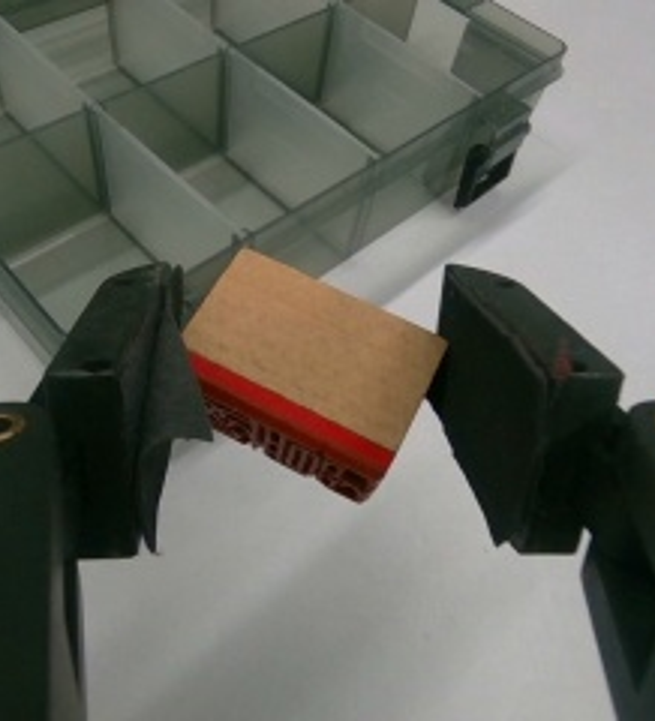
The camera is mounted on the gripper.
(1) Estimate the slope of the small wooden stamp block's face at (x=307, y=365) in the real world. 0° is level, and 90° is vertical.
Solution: 6°
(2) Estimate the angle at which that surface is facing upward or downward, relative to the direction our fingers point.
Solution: 44° upward
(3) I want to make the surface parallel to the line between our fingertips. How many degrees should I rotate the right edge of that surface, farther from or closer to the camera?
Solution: turn it 4° closer to the camera
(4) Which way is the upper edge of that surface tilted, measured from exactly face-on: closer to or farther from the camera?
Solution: farther from the camera
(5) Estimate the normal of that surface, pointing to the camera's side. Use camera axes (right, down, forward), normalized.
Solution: x=0.14, y=-0.45, z=-0.88
